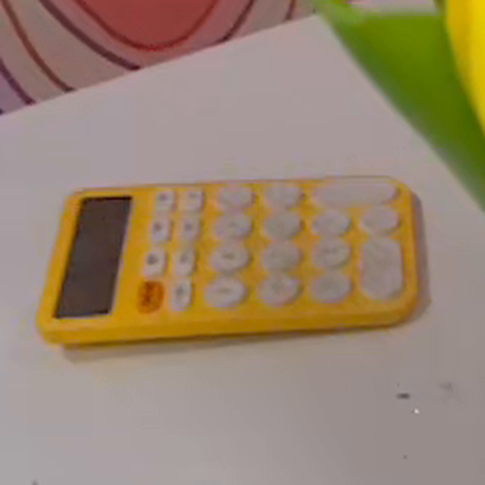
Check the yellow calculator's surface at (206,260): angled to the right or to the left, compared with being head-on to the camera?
to the left

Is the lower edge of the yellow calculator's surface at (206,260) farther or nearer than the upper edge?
nearer

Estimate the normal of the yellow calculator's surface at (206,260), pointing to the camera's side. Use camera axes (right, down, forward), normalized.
(-0.12, -0.79, -0.60)

